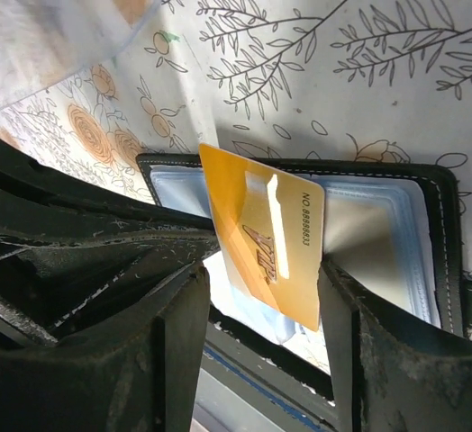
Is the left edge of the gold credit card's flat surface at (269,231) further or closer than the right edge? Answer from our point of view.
Further.
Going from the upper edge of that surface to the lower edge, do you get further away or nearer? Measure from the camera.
Further away.
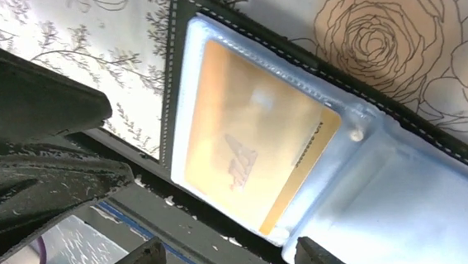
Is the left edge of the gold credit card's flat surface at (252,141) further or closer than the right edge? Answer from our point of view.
Further.
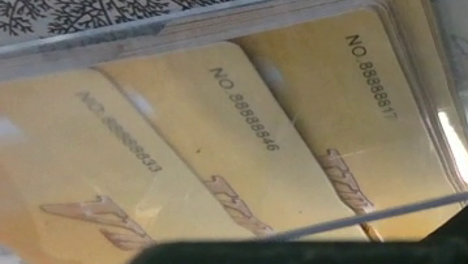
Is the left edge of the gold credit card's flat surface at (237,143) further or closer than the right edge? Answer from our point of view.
Further.
